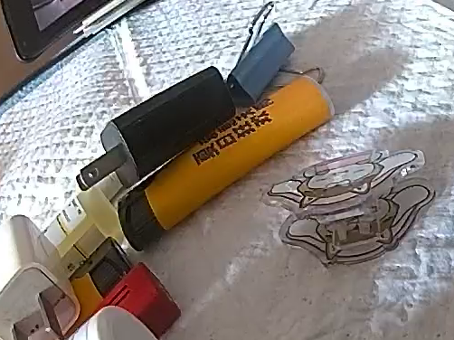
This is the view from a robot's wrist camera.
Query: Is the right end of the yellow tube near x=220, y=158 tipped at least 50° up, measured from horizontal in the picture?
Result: No
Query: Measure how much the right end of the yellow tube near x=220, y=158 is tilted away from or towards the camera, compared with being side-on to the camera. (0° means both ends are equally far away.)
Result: Away from the camera by 3°
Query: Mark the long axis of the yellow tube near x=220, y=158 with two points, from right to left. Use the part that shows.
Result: x=324, y=90 and x=123, y=234
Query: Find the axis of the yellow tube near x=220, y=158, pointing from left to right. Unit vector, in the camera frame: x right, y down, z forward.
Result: [0.83, -0.55, 0.05]
